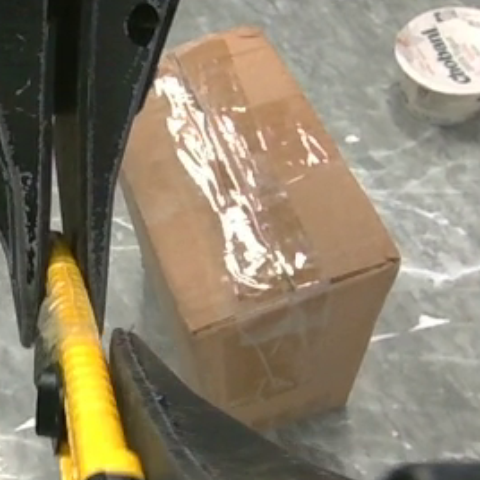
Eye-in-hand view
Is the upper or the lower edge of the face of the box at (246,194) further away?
upper

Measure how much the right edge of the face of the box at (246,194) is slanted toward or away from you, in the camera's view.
1° toward

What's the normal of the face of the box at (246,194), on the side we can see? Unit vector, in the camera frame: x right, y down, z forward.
[-0.02, -0.48, -0.88]

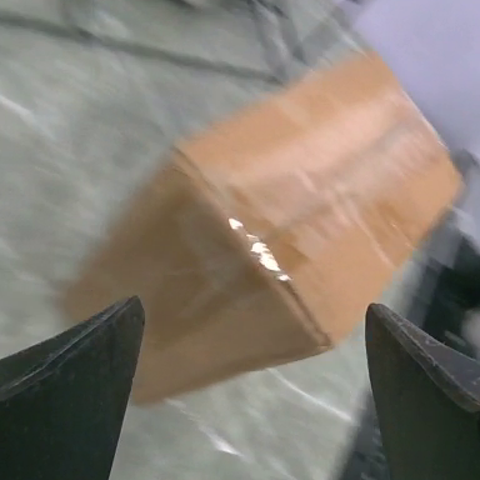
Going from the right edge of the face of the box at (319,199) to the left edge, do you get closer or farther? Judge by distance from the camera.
closer

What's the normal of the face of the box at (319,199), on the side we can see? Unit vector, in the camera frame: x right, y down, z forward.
[0.50, -0.38, -0.77]

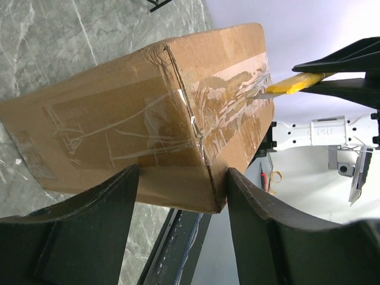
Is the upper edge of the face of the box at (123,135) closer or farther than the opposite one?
closer

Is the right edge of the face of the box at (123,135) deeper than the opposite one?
nope

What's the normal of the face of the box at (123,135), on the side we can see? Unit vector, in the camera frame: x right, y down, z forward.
[-0.47, 0.47, -0.75]

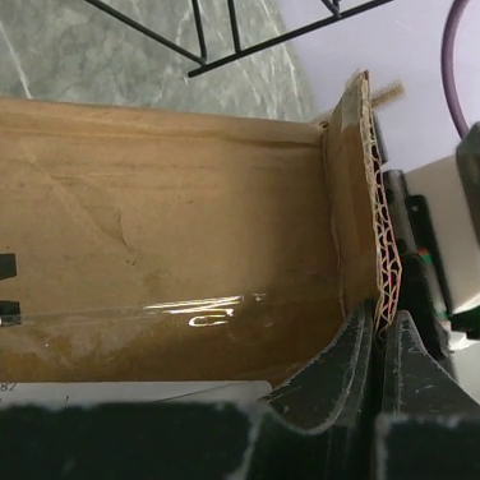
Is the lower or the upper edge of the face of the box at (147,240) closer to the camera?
lower

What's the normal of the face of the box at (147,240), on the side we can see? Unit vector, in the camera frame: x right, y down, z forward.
[0.00, -0.29, -0.96]

